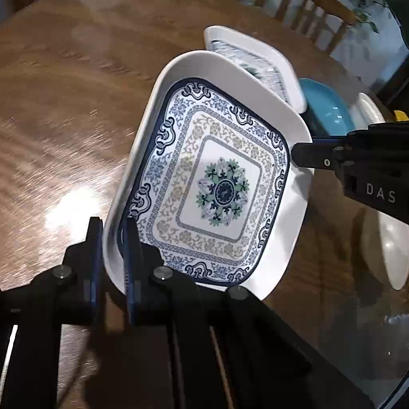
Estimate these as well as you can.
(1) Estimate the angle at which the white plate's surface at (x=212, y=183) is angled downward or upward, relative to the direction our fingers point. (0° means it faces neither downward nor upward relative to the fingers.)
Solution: 17° upward.
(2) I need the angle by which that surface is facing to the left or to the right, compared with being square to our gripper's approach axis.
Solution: 12° to the right.
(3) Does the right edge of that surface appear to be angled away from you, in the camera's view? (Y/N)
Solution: Y
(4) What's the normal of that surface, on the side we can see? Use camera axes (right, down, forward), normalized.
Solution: (0.54, 0.13, -0.83)
